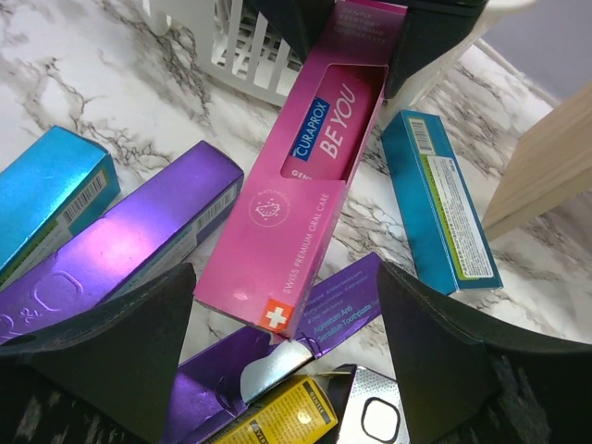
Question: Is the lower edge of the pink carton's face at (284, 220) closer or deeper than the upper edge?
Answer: Closer.

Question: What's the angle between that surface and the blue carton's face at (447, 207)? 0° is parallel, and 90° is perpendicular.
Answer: 19°.

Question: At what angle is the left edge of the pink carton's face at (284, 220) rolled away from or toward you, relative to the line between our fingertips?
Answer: 3° away from me.

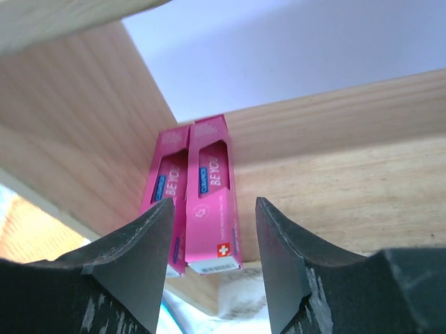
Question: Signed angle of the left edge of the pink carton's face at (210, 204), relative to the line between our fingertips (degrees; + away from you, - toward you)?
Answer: 14

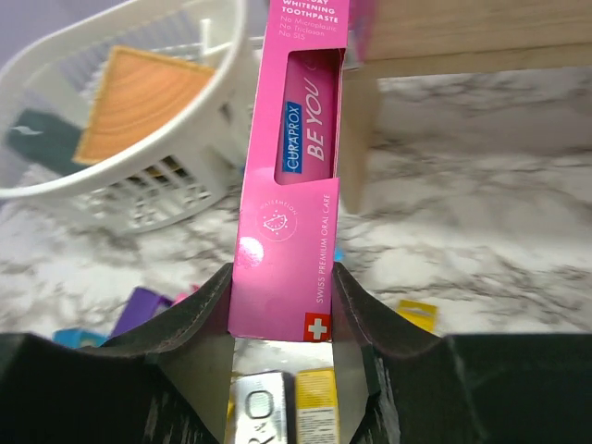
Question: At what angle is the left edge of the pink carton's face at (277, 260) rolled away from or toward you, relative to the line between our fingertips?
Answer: 4° toward me.

